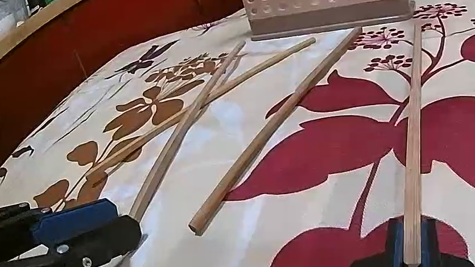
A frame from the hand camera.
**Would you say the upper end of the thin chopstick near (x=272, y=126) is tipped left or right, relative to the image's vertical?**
Right

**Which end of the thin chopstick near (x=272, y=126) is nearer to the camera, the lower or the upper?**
Lower

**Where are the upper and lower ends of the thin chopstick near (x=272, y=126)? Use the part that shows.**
(x=361, y=28) and (x=192, y=231)

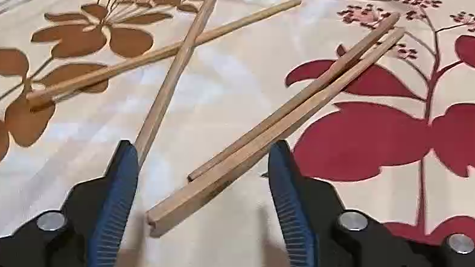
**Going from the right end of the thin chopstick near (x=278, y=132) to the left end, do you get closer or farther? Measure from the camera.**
Closer

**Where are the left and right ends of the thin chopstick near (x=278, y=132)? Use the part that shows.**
(x=145, y=226) and (x=402, y=27)

